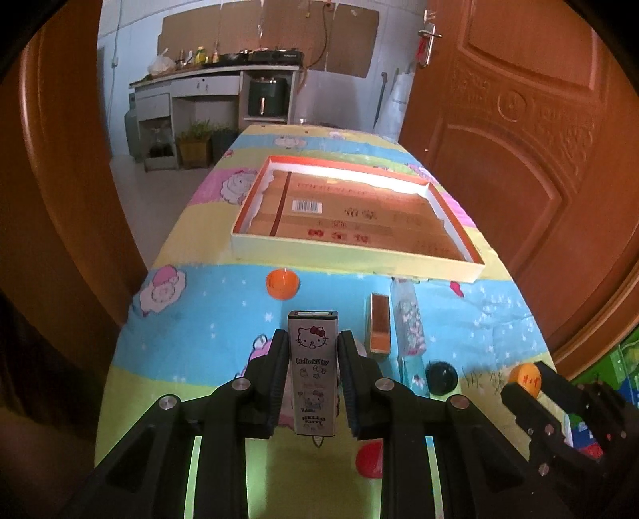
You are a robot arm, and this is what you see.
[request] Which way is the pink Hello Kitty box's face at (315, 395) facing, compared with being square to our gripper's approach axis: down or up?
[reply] up
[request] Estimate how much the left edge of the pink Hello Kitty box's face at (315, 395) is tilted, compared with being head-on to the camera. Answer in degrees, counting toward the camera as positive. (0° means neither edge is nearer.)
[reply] -5
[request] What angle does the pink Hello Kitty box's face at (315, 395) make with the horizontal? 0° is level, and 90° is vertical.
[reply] 50°
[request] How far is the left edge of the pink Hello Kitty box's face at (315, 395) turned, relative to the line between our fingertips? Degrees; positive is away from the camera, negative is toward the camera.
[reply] 5
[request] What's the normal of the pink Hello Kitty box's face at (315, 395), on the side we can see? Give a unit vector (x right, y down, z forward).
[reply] x=-0.05, y=0.05, z=-1.00
